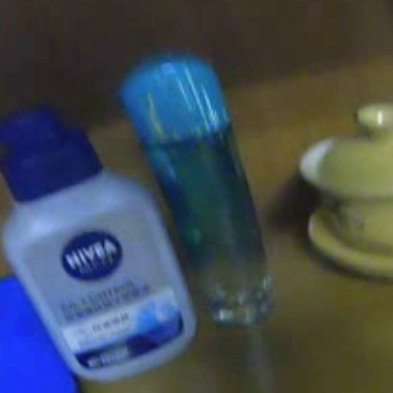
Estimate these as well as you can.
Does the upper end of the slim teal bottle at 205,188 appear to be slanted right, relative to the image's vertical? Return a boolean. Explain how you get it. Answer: Ends: upper 157,56; lower 243,324
Result: False
